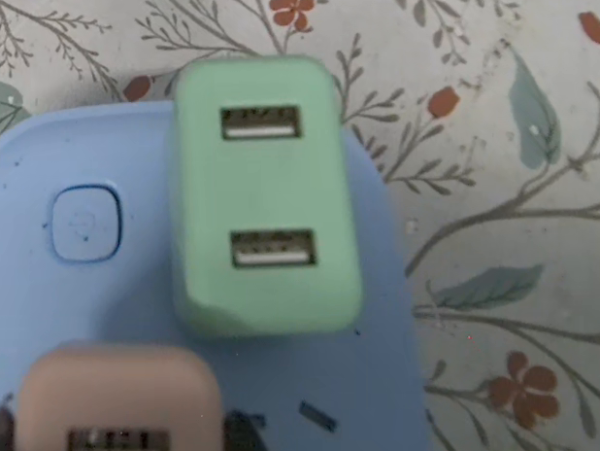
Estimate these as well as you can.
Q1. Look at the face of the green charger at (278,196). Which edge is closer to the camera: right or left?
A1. The left edge.

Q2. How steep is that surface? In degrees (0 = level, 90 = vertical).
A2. 2 degrees.

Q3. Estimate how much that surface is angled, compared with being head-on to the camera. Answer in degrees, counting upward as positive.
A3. 9

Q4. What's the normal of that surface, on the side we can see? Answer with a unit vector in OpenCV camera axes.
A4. x=0.19, y=-0.12, z=-0.97

